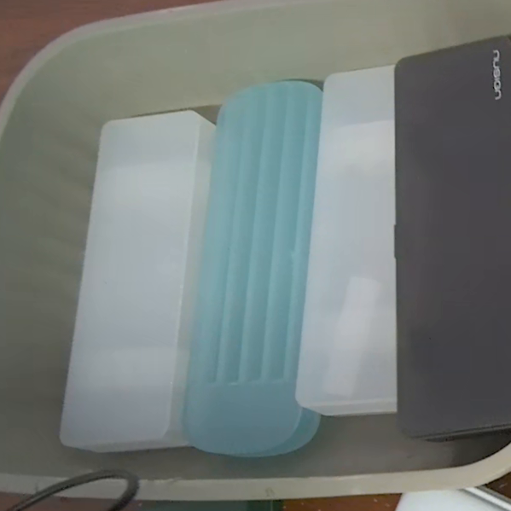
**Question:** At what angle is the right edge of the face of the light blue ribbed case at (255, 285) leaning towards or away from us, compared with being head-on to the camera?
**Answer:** 41° towards us

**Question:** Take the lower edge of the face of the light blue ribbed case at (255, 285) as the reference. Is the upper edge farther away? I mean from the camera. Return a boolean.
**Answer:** true

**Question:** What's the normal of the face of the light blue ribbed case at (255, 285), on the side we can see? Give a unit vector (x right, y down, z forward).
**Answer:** x=-0.61, y=-0.37, z=-0.70

